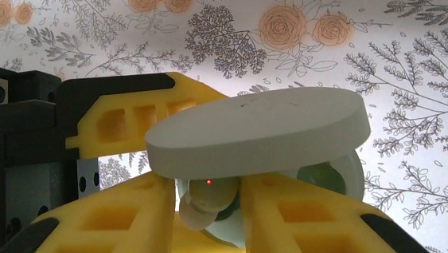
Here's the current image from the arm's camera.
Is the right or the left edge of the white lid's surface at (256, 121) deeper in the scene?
left
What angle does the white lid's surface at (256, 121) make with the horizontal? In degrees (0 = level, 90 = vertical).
77 degrees
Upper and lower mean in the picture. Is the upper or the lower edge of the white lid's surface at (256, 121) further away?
upper
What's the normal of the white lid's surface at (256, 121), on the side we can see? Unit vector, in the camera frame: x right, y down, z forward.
x=-0.16, y=-0.95, z=-0.28
